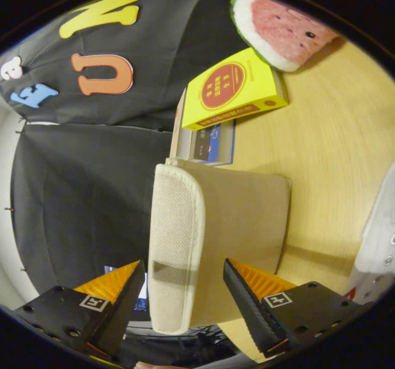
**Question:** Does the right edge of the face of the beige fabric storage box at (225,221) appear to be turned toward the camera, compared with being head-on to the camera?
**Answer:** Nope

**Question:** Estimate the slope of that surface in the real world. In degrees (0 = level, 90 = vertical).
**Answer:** 79°

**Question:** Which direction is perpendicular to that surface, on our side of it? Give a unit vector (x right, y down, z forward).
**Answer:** x=0.47, y=-0.06, z=-0.88

